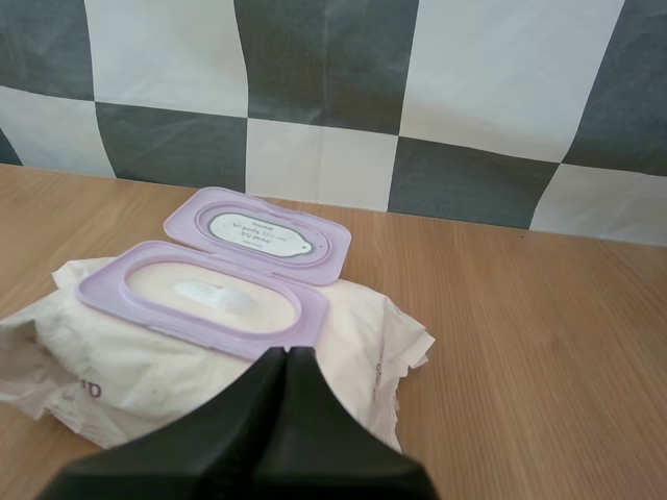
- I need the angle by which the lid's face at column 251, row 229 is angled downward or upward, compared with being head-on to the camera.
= upward by 59°
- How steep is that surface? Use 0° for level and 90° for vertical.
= 3°
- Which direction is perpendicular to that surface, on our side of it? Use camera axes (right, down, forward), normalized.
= x=0.11, y=-0.83, z=-0.54
